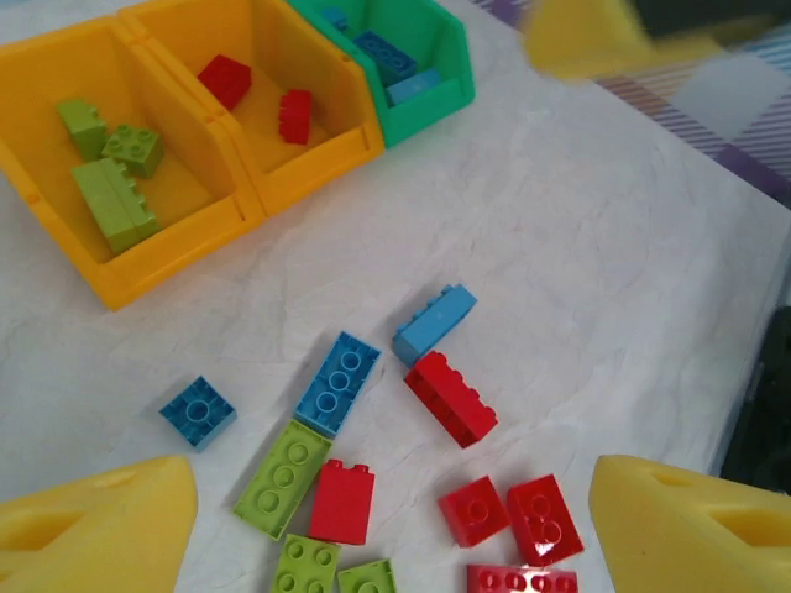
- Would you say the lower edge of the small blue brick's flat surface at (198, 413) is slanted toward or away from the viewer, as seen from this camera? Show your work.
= Normal (right, down, forward): (0.34, -0.36, -0.87)
Result: toward the viewer
